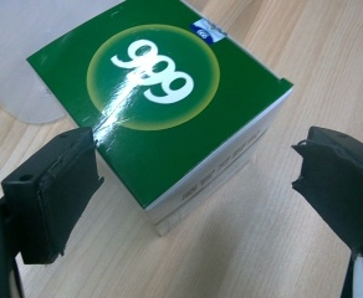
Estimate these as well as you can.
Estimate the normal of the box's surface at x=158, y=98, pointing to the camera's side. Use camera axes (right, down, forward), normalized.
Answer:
(-0.03, -0.38, -0.92)
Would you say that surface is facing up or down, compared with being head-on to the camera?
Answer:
up
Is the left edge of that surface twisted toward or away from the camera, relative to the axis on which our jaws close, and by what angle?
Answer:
away by 2 deg
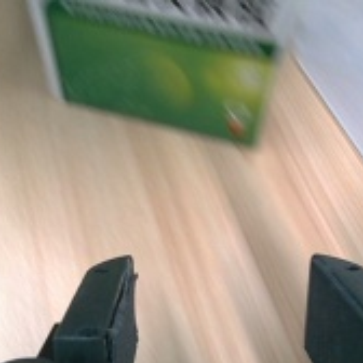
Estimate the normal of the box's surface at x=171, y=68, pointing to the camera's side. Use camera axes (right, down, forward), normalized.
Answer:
(-0.27, 0.62, -0.73)
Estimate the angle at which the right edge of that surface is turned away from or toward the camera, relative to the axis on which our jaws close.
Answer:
toward by 16 deg
